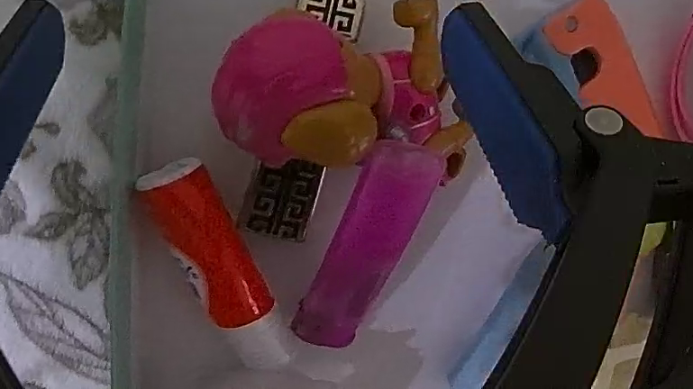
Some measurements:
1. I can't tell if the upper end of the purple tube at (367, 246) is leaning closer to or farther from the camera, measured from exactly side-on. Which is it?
Closer to the camera
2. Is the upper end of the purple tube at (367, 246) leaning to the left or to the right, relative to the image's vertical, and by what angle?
To the right by 27 degrees
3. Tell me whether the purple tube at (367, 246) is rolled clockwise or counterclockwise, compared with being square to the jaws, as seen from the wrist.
Clockwise
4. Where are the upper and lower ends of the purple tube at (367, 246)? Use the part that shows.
(415, 143) and (312, 344)
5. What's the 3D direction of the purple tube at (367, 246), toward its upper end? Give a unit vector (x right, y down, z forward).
x=0.29, y=-0.77, z=-0.56
